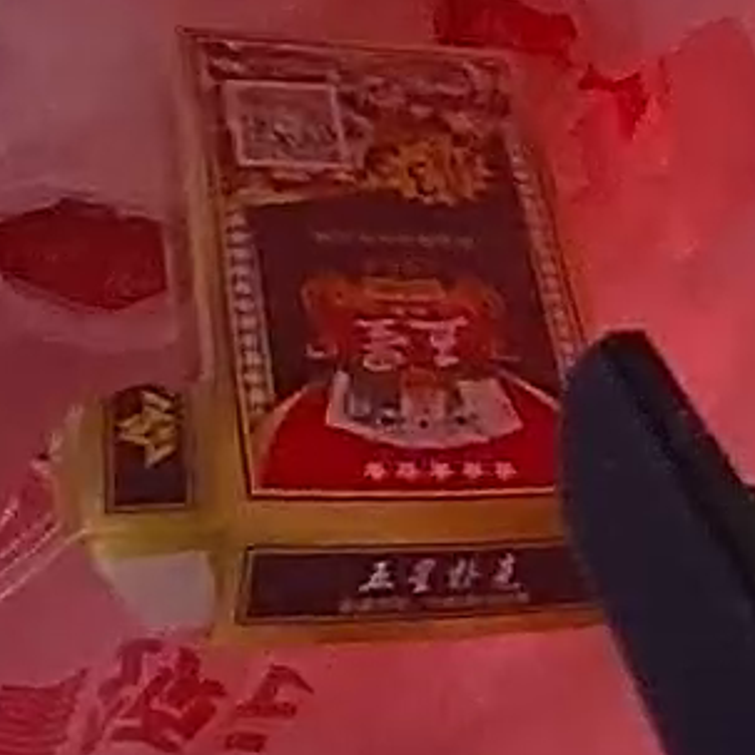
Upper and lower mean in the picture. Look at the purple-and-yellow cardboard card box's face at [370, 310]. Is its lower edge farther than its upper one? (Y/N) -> N
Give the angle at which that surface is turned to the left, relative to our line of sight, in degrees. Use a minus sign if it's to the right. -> -17
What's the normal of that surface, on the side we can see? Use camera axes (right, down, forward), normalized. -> [0.25, -0.50, -0.83]
